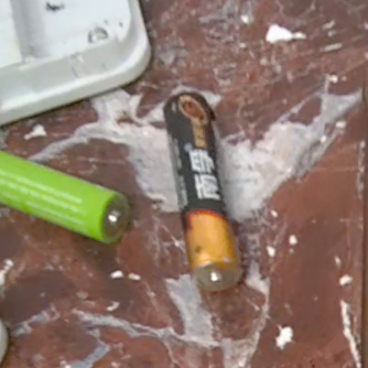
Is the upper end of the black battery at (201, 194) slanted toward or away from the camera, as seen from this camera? Away
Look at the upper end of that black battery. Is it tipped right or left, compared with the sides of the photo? Left
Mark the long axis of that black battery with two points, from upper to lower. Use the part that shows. (182, 91) and (219, 291)
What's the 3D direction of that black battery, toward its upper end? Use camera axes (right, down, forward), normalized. (-0.12, -0.76, 0.63)
